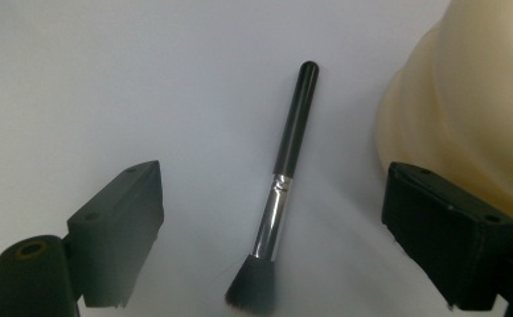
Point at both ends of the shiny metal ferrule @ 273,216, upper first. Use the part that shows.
283,175 and 262,258
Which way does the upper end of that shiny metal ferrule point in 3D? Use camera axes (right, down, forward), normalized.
(0.26, -0.93, 0.26)
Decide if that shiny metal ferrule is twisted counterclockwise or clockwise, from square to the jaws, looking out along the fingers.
Clockwise.
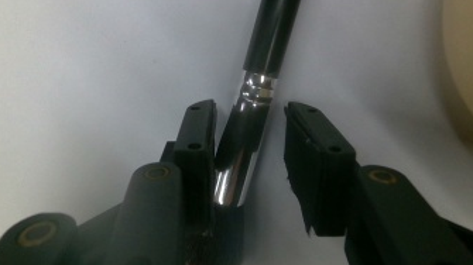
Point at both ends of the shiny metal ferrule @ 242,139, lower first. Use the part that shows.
224,206 and 259,74
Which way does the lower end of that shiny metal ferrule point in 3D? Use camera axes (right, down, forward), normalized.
(-0.25, 0.94, 0.22)
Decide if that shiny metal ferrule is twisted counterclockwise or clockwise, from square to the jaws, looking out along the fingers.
Clockwise.
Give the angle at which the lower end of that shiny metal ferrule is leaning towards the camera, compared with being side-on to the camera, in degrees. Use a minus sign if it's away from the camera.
-14
